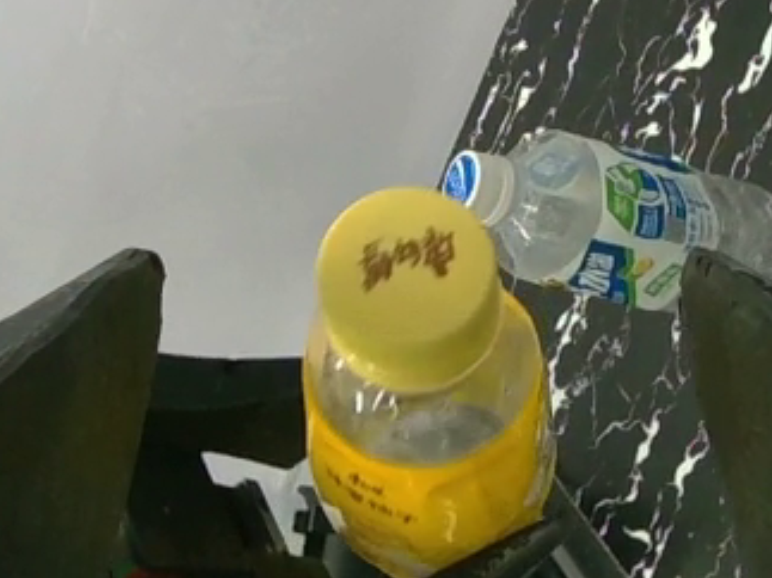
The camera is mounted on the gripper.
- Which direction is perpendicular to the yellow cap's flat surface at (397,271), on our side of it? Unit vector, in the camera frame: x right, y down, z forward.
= [-0.05, -0.24, -0.97]
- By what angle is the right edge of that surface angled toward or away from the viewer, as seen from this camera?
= Toward the viewer by 2°.
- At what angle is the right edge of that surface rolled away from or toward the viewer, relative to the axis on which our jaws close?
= 0°.
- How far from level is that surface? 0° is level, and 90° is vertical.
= 58°.
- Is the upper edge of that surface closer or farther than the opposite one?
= Farther.
